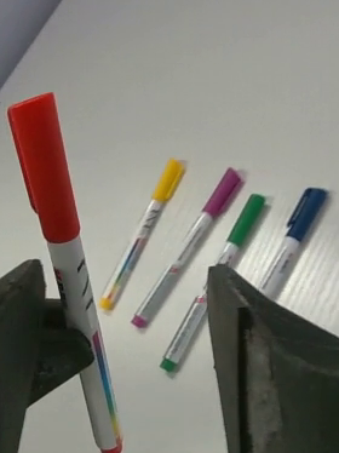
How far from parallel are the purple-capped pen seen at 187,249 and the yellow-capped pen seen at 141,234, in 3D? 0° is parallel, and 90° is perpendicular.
8 degrees.
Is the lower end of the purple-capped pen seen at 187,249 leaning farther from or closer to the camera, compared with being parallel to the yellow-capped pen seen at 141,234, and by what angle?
Farther from the camera by 4 degrees.
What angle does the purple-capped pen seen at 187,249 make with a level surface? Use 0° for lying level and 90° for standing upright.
1 degree.
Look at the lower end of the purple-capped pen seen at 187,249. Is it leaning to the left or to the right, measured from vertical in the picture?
To the left.
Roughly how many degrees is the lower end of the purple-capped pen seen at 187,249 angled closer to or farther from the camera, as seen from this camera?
Closer to the camera by 6 degrees.
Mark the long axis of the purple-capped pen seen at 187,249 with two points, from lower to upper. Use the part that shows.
137,327 and 236,172
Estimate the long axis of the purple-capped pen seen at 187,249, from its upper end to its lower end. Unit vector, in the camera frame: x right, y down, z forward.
(-0.54, 0.83, -0.12)
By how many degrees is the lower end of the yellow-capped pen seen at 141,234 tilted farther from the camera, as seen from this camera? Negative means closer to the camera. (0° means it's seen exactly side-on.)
-9
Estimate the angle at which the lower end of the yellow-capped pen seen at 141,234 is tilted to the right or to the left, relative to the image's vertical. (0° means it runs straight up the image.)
To the left by 27 degrees.
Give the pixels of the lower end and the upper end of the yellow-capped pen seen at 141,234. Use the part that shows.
104,309 and 179,160
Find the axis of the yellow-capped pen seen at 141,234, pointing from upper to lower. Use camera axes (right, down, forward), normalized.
(-0.43, 0.88, -0.20)
